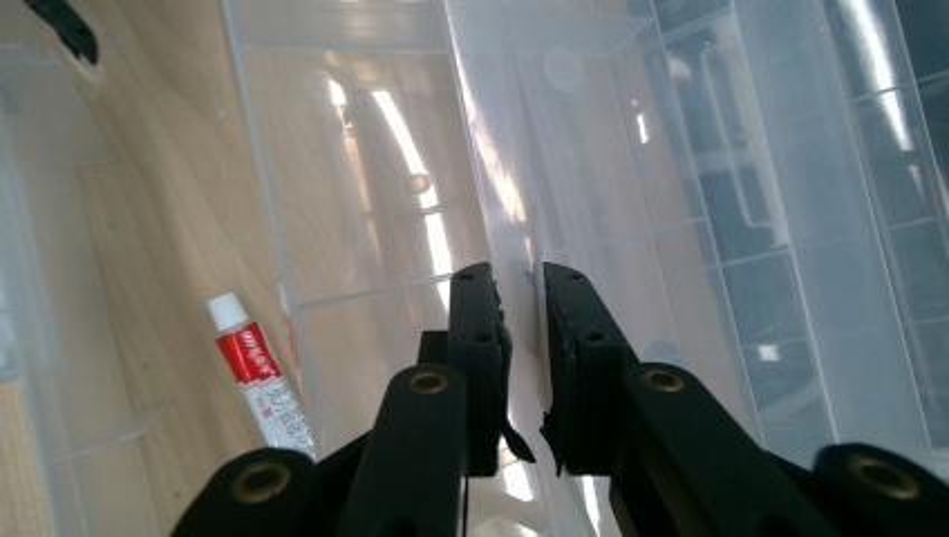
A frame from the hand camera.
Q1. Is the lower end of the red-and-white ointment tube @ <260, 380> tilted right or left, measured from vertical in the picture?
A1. Right.

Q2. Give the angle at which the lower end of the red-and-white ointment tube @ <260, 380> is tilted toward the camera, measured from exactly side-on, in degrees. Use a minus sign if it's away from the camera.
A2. -8

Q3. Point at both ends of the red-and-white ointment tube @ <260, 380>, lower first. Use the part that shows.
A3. <302, 464> and <218, 296>

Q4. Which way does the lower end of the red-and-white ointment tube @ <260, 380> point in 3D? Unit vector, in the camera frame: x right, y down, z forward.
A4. (0.40, 0.91, 0.11)

